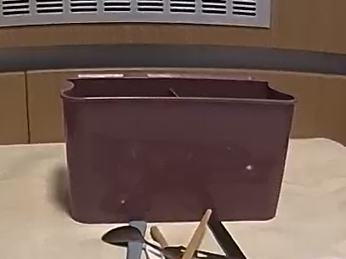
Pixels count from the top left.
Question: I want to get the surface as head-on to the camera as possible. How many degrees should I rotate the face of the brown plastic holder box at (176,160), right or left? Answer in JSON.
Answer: {"turn": "left", "degrees": 12}

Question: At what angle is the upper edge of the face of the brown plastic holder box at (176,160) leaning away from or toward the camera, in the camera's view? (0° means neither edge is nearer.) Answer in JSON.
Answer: {"direction": "toward", "degrees": 23}

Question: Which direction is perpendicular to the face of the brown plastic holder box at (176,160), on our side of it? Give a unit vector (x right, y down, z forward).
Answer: x=0.19, y=0.33, z=-0.93

